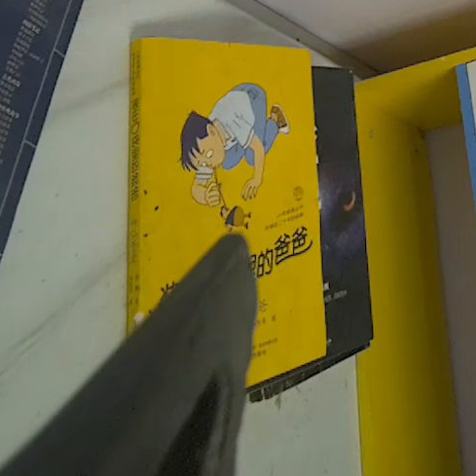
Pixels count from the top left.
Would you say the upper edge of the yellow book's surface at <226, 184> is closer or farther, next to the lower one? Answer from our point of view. Farther.
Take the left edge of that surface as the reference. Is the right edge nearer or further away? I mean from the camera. Further away.
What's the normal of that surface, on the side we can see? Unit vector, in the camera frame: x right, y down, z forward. x=0.60, y=-0.09, z=-0.80
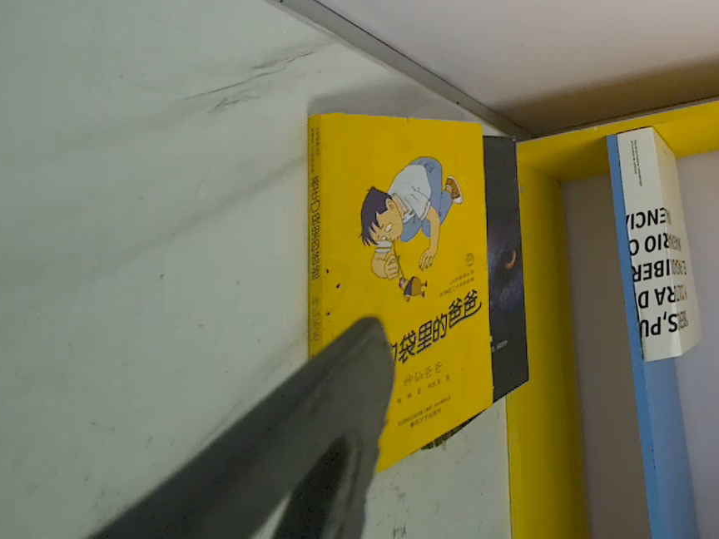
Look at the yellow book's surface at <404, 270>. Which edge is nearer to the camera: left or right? The left edge.
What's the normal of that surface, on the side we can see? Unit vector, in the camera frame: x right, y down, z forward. x=0.62, y=-0.05, z=-0.79
